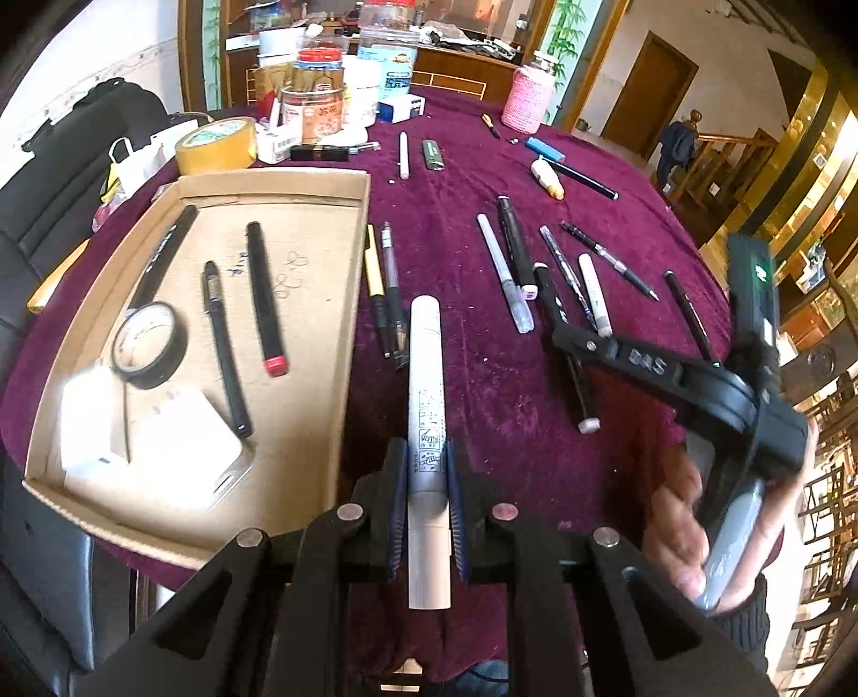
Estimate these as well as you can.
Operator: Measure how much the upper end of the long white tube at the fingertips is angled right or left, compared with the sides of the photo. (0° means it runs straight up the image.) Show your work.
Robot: Ends: upper (426, 296); lower (431, 609)
Result: left by 1 degree
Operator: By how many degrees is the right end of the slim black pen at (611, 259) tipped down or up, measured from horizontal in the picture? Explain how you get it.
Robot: Ends: right (657, 301); left (561, 221)
Result: down by 40 degrees
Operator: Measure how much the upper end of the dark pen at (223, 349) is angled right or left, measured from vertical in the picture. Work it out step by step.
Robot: Ends: upper (208, 261); lower (247, 436)
Result: left by 12 degrees
